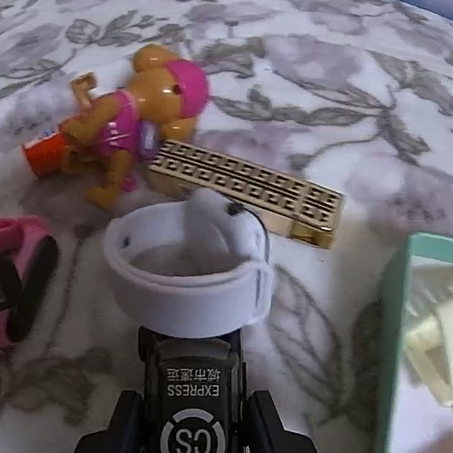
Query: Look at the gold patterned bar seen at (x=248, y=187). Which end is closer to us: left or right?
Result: Right.
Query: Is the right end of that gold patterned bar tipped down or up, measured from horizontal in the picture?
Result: Down.
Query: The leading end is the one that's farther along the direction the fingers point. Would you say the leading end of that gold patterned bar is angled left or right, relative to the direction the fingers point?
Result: Left.
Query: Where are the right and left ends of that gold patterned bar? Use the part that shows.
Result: (x=341, y=228) and (x=152, y=151)
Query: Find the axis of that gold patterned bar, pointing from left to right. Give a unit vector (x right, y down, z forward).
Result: [0.89, 0.39, -0.23]
